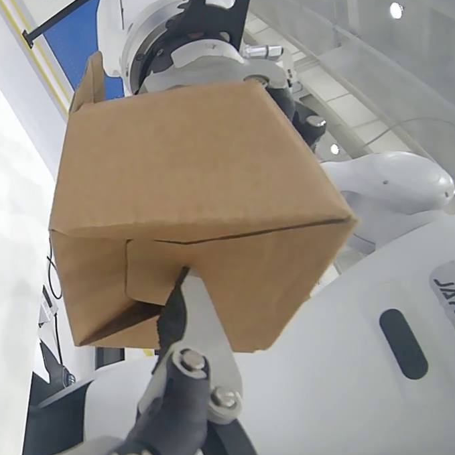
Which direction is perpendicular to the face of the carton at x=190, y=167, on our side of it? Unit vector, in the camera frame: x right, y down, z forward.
[0.23, -0.64, -0.74]
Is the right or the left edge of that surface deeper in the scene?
Right
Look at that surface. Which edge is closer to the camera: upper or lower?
Lower
